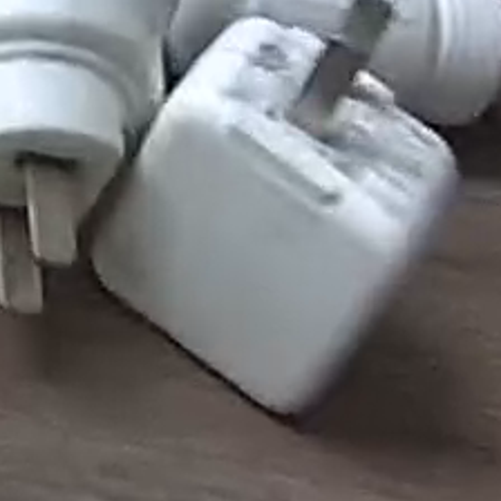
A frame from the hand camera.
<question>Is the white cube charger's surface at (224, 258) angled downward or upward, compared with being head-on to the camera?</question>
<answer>Downward</answer>
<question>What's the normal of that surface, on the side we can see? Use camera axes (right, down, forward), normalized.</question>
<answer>[-0.33, 0.54, -0.77]</answer>
